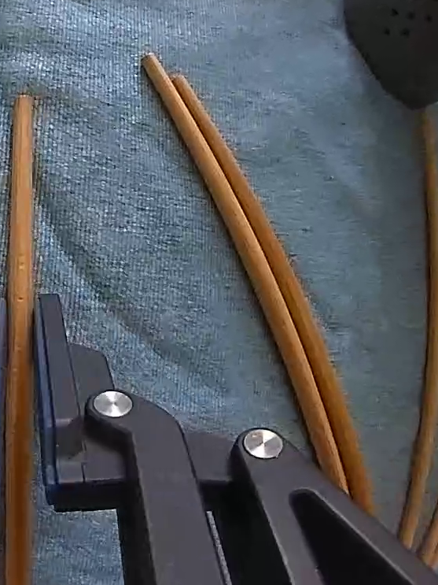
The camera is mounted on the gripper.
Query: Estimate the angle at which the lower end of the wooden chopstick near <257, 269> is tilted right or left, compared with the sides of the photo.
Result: 24° right
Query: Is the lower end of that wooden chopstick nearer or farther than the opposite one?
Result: farther
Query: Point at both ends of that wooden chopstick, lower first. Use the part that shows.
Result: <338, 494> and <146, 54>
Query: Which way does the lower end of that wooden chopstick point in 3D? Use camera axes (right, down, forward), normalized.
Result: (0.42, 0.89, 0.19)
